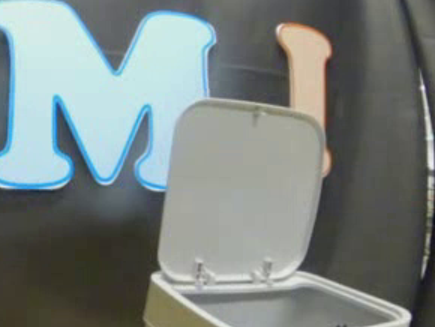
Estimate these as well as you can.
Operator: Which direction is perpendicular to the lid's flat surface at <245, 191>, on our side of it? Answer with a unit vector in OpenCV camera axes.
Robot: [0.48, 0.06, -0.87]
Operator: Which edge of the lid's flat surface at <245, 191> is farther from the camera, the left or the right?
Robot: right
